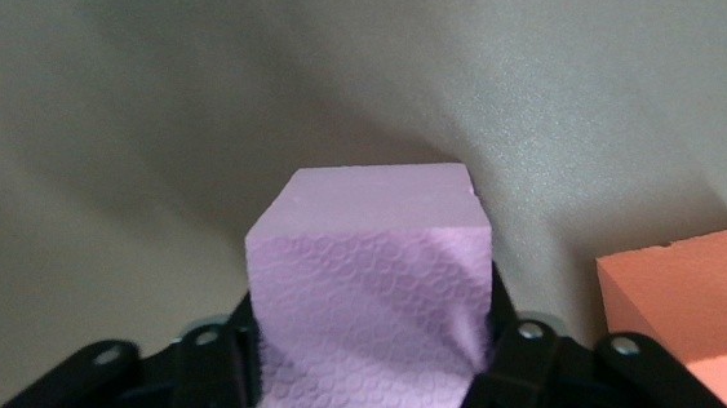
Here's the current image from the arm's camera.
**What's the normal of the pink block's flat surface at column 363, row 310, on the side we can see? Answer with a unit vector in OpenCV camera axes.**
x=-0.07, y=0.28, z=-0.96

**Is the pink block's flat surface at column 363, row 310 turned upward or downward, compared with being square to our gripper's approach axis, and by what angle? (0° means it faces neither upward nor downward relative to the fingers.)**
2 degrees upward

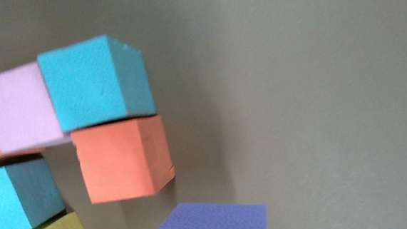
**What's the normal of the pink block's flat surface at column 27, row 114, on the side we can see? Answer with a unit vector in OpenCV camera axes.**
x=-0.18, y=0.04, z=-0.98

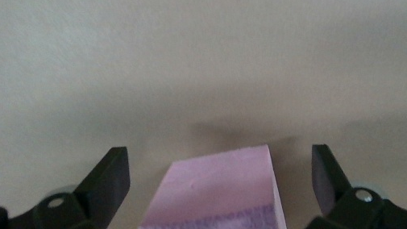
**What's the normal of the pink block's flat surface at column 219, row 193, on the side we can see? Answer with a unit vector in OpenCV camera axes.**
x=-0.17, y=-0.95, z=-0.25

